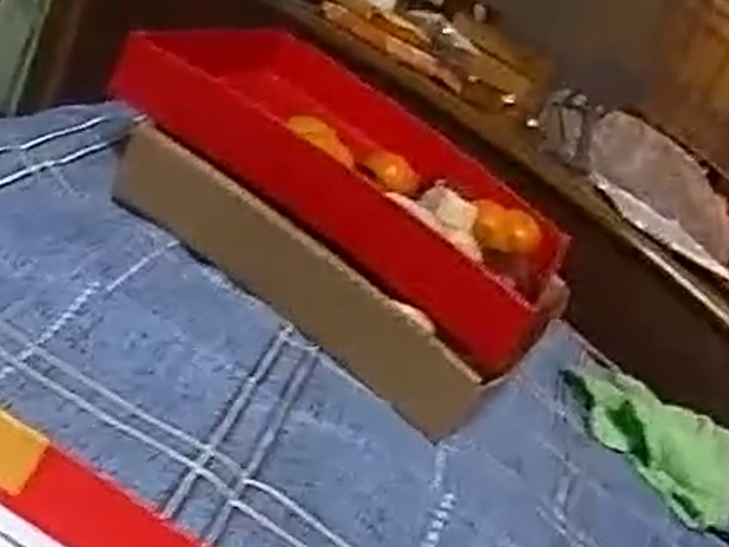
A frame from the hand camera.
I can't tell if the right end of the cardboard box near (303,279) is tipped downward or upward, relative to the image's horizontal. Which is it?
Down.
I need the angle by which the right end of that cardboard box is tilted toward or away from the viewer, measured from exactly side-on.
13 degrees toward.
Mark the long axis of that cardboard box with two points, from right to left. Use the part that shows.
(471,422) and (124,152)
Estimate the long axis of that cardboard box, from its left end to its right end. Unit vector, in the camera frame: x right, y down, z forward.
(0.79, 0.59, -0.18)
